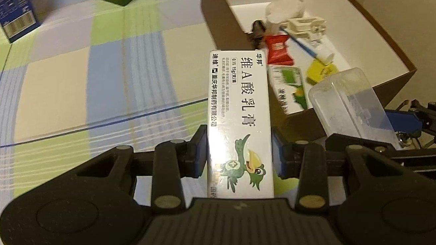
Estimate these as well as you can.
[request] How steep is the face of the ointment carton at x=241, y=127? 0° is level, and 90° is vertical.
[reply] 14°.
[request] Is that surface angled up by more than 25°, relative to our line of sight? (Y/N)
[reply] N
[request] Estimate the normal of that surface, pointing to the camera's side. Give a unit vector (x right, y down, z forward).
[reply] x=-0.04, y=-0.26, z=-0.96
